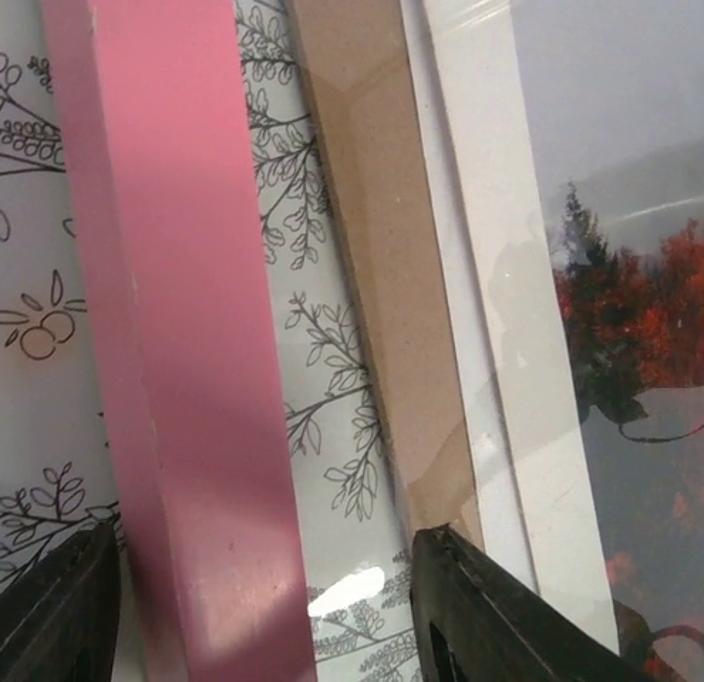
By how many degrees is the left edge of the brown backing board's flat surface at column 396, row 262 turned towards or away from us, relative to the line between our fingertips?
towards by 28°
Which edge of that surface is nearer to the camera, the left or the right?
left
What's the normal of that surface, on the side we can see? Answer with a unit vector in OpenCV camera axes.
[0.59, 0.05, -0.81]
